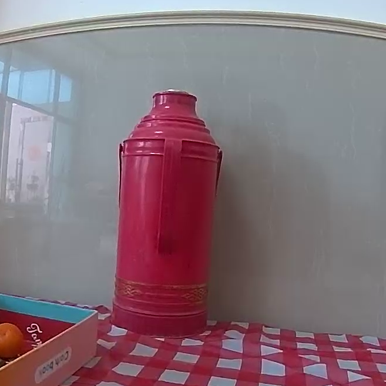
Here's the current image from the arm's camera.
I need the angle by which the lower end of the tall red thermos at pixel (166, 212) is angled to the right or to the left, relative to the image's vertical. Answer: 4 degrees to the left
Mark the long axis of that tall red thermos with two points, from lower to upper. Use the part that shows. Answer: (157, 335) and (175, 90)
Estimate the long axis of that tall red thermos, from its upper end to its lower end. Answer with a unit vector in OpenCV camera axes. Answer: [-0.07, 1.00, -0.02]
